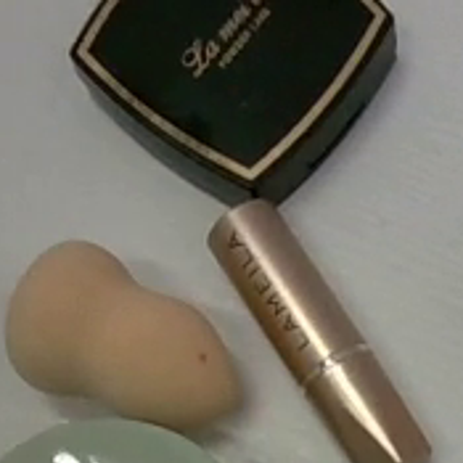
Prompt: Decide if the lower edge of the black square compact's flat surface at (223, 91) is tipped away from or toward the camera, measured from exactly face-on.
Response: Toward

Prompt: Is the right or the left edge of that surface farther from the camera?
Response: Left

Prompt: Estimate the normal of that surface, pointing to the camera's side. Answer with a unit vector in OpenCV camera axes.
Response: [-0.15, -0.39, -0.91]

